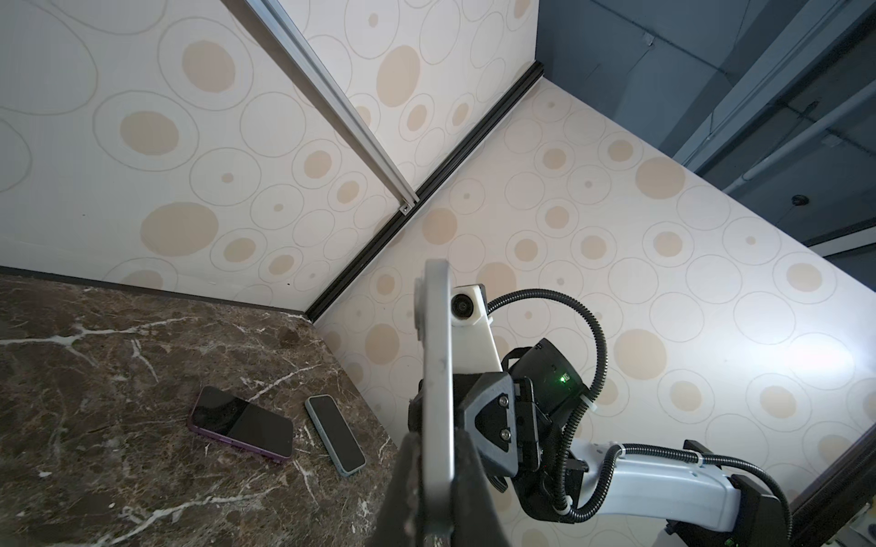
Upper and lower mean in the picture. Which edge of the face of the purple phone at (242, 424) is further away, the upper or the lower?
Upper
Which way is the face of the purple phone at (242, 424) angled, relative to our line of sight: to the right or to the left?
Right
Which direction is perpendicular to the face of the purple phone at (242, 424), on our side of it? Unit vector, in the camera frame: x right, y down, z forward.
x=0.69, y=-0.73, z=-0.03
